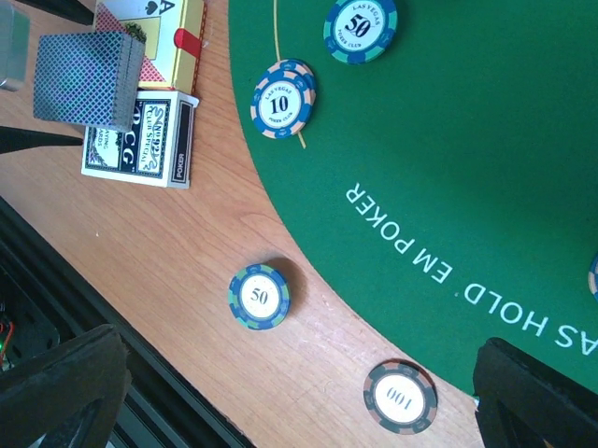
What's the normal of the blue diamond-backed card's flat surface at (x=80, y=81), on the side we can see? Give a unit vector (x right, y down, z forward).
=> (-0.41, 0.02, -0.91)
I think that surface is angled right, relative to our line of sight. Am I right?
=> no
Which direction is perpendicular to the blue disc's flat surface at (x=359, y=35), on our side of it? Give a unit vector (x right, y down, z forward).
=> (-0.41, 0.01, -0.91)
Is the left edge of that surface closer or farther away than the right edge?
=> farther away
